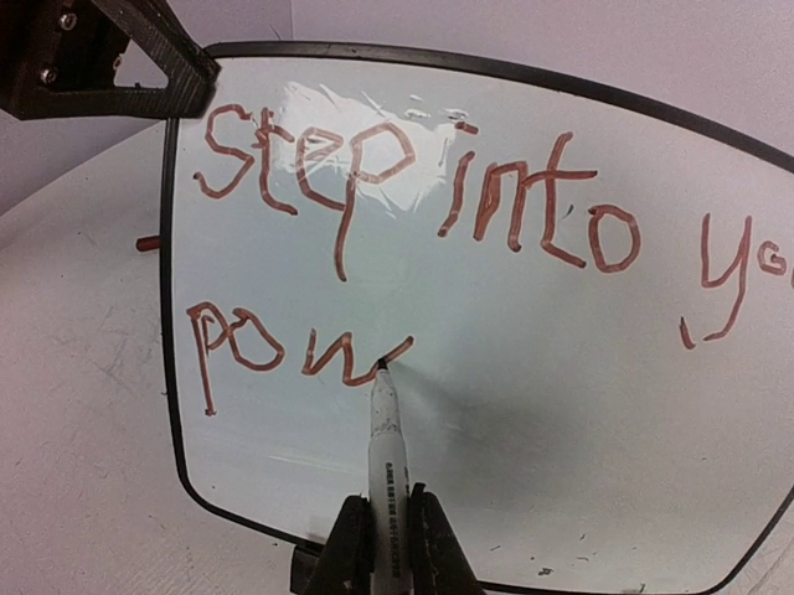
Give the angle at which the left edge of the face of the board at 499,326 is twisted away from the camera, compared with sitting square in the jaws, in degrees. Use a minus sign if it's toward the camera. 13
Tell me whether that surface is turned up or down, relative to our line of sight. down
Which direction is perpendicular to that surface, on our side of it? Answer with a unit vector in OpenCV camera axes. x=-0.20, y=0.24, z=-0.95
